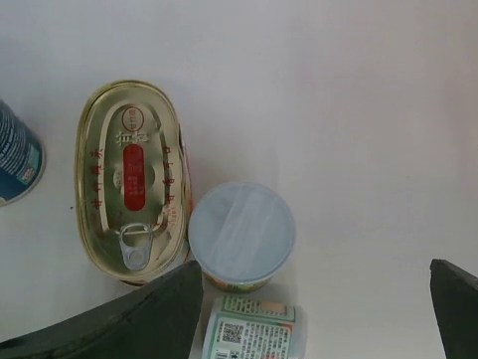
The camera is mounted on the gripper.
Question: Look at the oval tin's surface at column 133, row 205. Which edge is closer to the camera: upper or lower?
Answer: lower

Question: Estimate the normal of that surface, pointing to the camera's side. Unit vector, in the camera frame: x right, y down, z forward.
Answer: [0.04, -0.38, -0.92]

